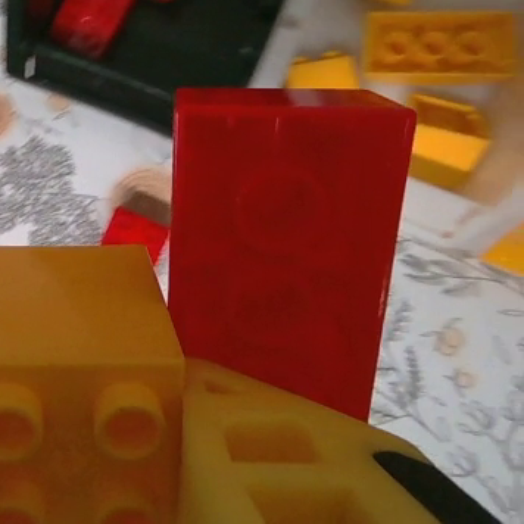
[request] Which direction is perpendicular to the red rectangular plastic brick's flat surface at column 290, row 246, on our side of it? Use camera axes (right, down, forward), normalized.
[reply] (0.25, 0.38, -0.89)
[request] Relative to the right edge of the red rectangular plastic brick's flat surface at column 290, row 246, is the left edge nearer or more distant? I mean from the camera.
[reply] nearer
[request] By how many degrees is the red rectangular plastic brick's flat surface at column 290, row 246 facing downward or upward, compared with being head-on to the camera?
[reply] downward by 22 deg
